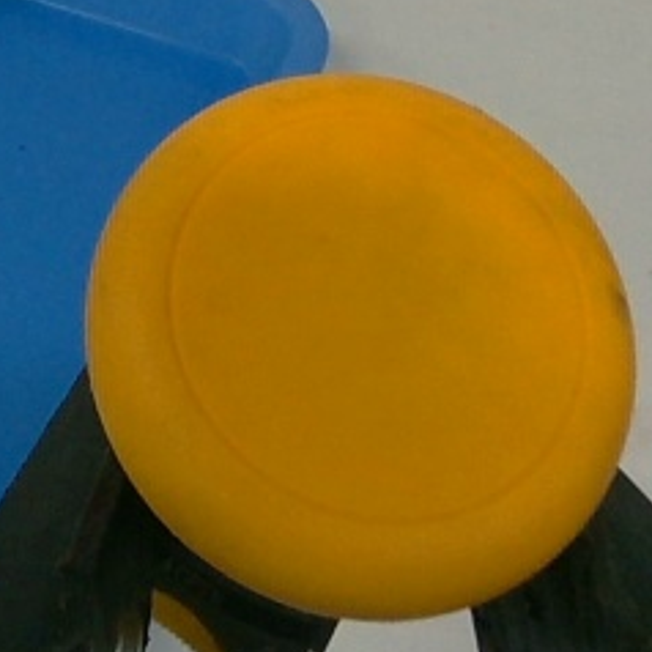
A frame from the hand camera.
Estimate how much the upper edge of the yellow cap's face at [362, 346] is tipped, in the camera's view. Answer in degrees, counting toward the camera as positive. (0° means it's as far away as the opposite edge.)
-17
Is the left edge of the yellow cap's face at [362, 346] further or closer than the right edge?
Closer
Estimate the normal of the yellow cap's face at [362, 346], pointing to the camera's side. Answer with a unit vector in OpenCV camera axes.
(0.16, -0.30, -0.94)
